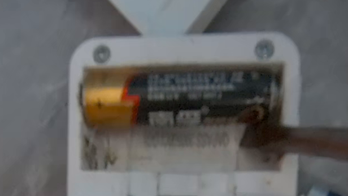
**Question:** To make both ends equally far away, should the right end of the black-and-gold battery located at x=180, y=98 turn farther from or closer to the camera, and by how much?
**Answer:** turn it 6° farther from the camera

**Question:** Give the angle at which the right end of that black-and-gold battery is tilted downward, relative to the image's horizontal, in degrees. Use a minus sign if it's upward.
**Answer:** -1

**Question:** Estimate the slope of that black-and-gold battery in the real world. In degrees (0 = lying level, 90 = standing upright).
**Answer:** 8°

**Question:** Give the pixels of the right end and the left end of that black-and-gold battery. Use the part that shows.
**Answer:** x=280, y=97 and x=81, y=99

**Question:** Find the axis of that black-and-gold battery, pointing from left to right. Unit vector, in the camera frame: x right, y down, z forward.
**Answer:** [0.99, -0.01, -0.11]

